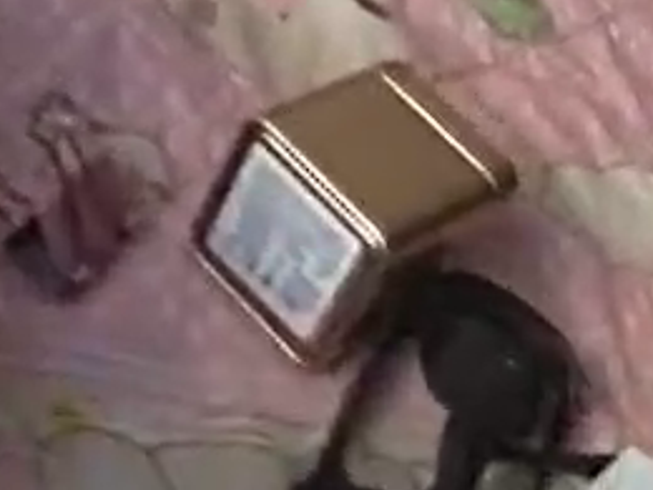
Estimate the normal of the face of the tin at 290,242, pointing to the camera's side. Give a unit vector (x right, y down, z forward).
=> (-0.63, 0.33, -0.70)
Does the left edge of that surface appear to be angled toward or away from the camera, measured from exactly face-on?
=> away from the camera
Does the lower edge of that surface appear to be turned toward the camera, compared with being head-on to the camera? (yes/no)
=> no
